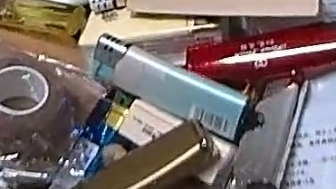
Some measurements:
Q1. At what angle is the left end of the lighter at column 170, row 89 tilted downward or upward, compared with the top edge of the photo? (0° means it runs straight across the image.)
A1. 25 degrees up

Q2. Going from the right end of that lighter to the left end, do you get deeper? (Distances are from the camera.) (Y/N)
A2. Y

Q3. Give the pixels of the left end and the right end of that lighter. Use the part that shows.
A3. column 91, row 50 and column 249, row 125

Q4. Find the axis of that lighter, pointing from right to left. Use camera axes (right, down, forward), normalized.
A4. (-0.84, -0.42, 0.34)

